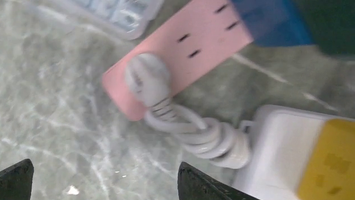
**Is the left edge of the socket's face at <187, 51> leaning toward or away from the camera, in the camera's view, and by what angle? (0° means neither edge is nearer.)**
toward the camera by 4°

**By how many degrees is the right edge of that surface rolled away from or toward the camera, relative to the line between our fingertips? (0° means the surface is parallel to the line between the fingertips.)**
toward the camera by 12°

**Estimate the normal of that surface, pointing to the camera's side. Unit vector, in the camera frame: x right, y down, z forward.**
(0.03, 0.15, -0.99)

